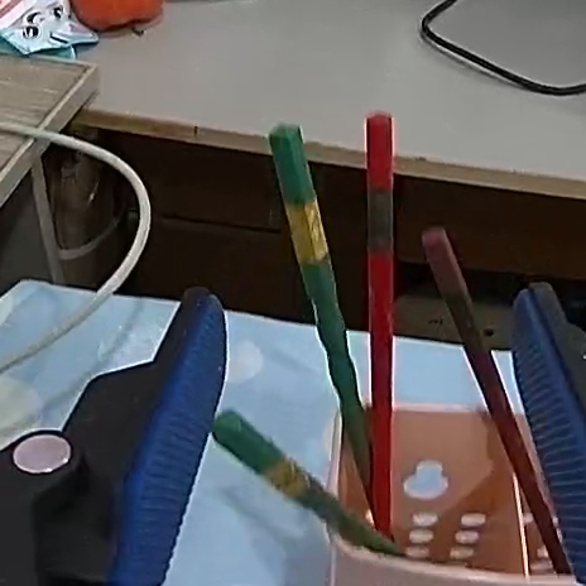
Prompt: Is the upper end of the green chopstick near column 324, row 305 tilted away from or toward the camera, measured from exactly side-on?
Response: toward

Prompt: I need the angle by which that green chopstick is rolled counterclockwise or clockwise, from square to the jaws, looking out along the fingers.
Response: 10 deg counterclockwise

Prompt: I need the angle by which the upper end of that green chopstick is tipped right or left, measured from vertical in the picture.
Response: 14 deg left

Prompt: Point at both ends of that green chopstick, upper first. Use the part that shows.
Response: column 282, row 124 and column 370, row 483

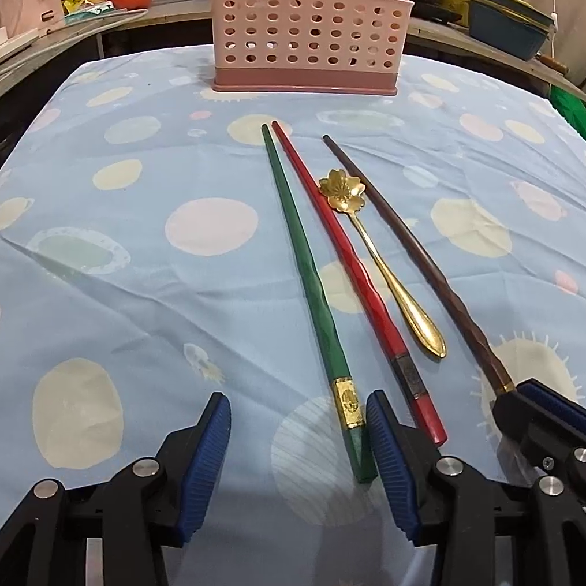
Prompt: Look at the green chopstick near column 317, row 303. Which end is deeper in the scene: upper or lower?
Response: upper

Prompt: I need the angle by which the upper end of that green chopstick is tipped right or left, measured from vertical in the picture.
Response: 16 deg left

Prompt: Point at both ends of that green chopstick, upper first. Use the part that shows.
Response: column 263, row 124 and column 368, row 482

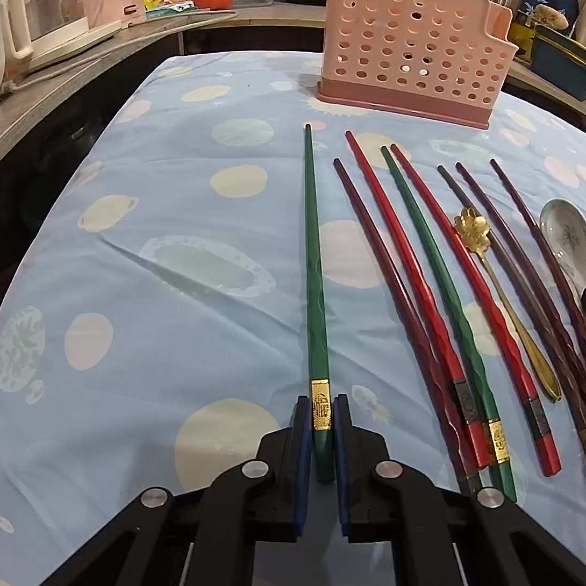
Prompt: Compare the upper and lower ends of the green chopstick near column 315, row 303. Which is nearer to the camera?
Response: lower

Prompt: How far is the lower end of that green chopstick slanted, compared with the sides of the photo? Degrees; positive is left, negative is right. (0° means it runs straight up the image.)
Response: -3

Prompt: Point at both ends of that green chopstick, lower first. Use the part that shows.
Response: column 325, row 483 and column 307, row 124

